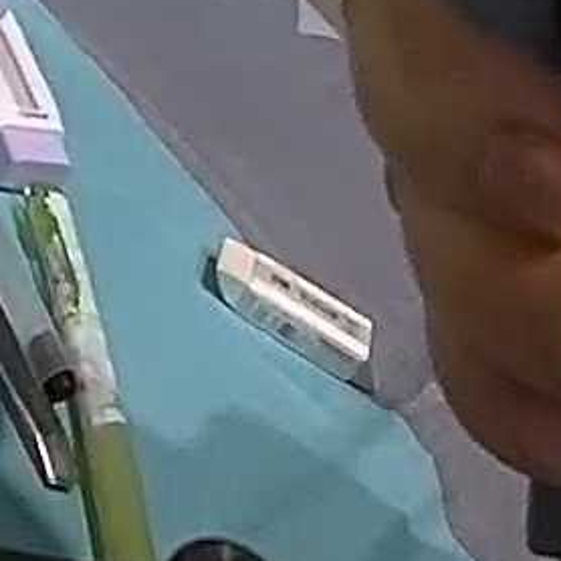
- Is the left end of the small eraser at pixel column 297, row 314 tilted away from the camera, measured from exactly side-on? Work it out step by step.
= Ends: left column 205, row 255; right column 386, row 374
Axis, right to left (right, down, forward): [-0.83, -0.50, -0.24]
Result: No.
